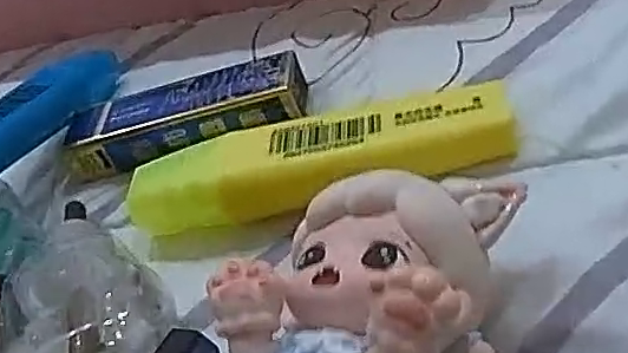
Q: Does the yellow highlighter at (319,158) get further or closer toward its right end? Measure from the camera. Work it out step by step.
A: Ends: right (513,110); left (127,207)
Axis, left to right (right, down, forward): x=0.94, y=-0.23, z=-0.23
Result: closer
